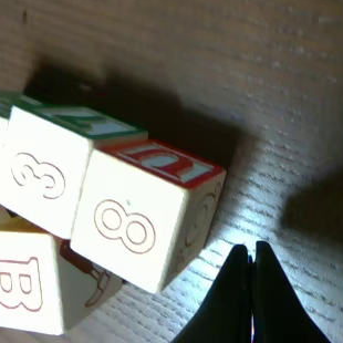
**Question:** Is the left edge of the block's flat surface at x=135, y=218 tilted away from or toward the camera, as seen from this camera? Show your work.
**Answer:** Normal (right, down, forward): [-0.49, 0.15, -0.86]
Result: Away from the camera.

